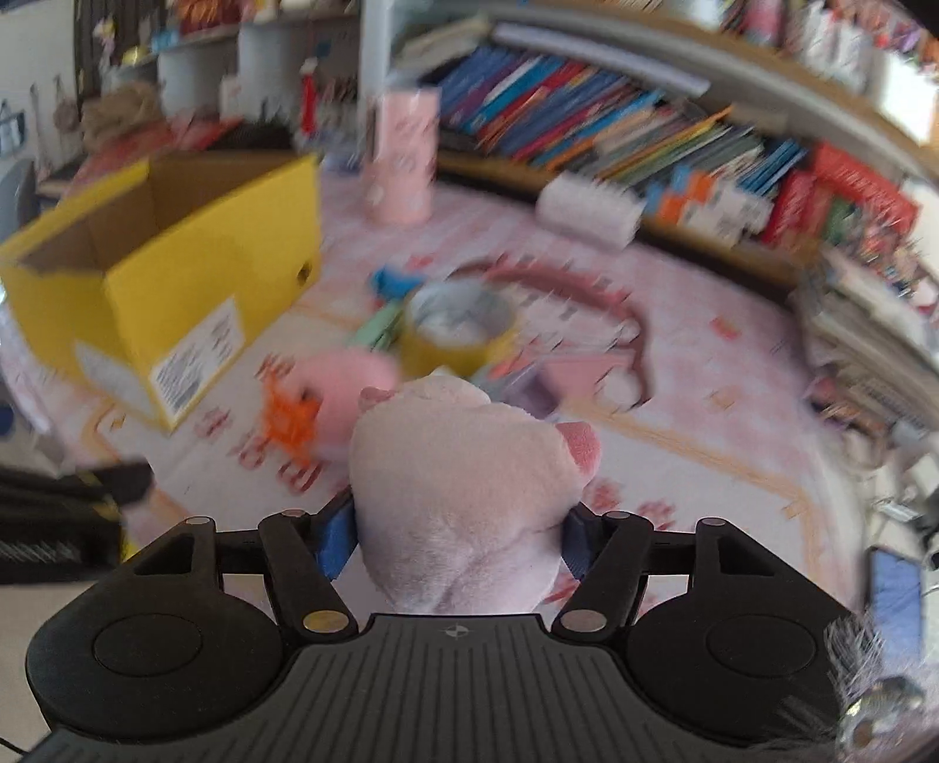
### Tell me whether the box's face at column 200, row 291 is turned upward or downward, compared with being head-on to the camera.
downward

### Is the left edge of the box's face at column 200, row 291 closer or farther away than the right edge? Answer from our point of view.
closer

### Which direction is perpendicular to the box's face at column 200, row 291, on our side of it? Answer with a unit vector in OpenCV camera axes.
(0.96, 0.25, -0.13)

